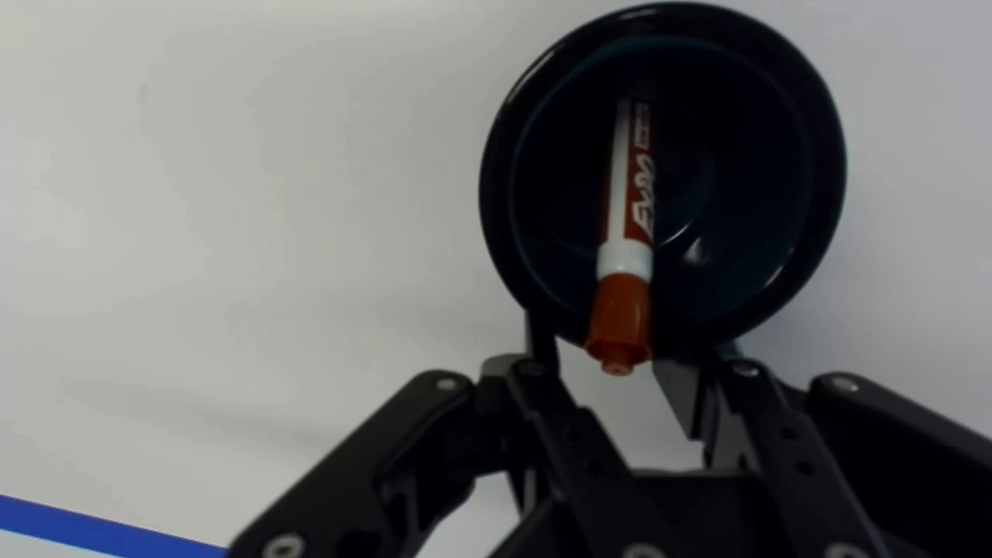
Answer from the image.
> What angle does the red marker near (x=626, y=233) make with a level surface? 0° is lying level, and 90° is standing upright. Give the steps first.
Ends: lower (x=615, y=374); upper (x=638, y=85)
Axis, upper to lower (right, down, forward): (-0.17, 0.86, -0.48)
Up: (-0.05, 0.28, -0.96)
Result: 45°
